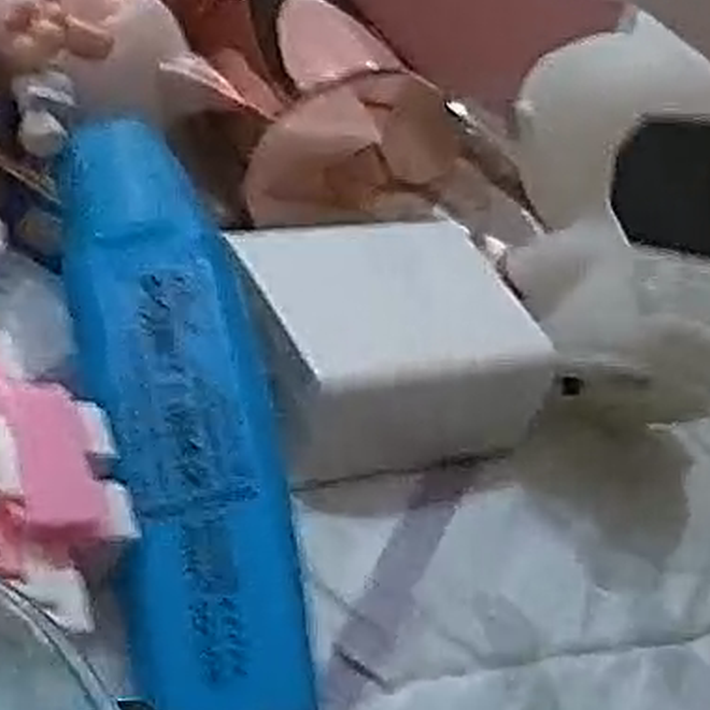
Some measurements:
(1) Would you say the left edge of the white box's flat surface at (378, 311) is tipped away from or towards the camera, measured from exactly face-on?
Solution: towards
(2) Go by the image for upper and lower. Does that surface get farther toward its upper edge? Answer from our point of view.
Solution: yes
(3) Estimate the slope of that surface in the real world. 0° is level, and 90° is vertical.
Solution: 3 degrees
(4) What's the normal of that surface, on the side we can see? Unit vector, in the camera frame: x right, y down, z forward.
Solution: (0.32, -0.73, -0.61)
